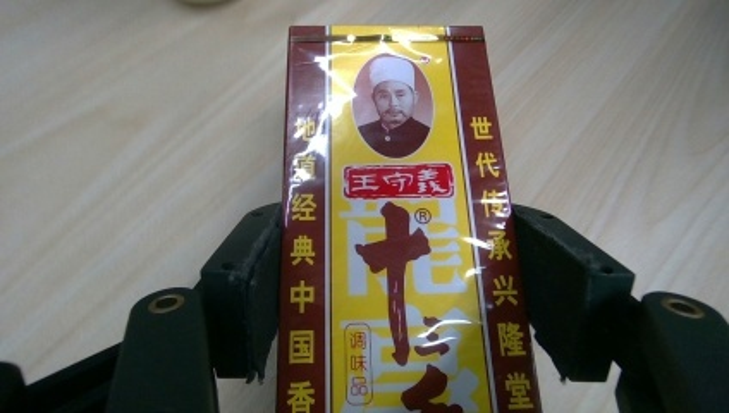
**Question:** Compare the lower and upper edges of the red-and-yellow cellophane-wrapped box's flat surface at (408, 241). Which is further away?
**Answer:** The upper edge.

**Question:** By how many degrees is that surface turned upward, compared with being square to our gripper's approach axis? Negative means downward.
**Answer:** 36

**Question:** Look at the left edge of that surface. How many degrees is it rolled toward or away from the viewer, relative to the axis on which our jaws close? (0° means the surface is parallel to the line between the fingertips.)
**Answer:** Toward the viewer by 2 degrees.

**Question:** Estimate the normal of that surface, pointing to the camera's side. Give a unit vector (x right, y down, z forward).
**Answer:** (0.04, -0.31, -0.95)

